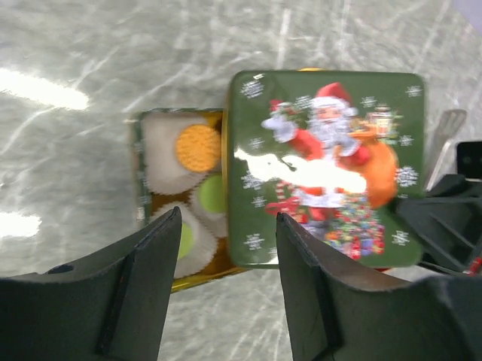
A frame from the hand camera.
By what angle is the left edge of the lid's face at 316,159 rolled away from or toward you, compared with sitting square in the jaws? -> toward me by 3°
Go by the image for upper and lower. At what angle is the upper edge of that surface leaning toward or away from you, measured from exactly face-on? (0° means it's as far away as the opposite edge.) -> 0°
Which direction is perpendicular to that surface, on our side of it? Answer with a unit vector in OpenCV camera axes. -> [0.05, 0.07, -1.00]
